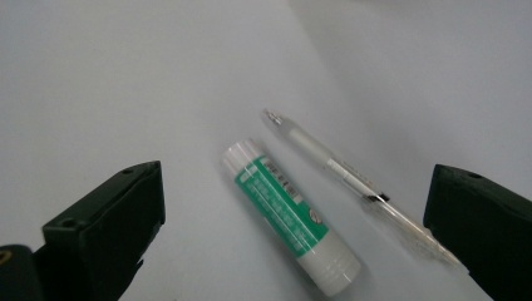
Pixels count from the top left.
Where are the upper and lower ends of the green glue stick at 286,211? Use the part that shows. 232,146 and 347,285
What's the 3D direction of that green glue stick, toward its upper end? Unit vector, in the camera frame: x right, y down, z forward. [-0.64, -0.75, 0.20]
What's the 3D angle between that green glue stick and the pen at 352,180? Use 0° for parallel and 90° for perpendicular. 9°
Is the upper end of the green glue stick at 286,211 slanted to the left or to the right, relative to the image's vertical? left
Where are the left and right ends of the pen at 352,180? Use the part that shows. 265,109 and 464,273
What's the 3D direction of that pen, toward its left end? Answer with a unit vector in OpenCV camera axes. [-0.74, -0.64, 0.19]
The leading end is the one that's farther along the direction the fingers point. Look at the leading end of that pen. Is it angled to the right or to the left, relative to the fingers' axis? left
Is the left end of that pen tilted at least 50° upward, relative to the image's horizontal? nope
